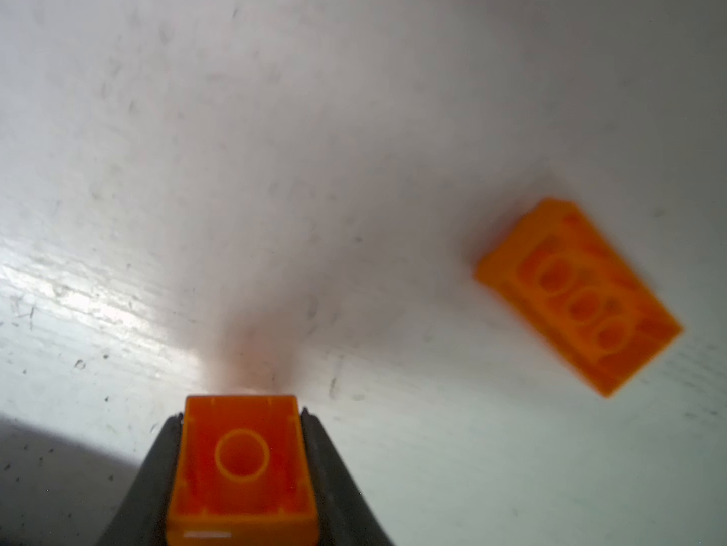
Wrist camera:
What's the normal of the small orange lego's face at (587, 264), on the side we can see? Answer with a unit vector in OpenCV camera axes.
[0.33, 0.42, -0.85]
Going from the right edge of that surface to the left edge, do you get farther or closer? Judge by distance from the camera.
closer
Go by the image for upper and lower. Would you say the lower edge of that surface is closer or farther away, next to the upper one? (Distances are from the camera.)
farther away
